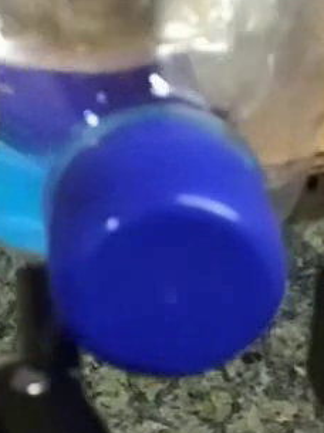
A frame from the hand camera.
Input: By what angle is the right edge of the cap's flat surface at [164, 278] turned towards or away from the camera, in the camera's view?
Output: 7° away from the camera
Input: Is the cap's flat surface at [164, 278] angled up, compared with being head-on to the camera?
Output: No
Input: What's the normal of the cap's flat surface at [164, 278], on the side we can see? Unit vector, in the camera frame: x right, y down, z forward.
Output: (0.10, 0.41, -0.91)
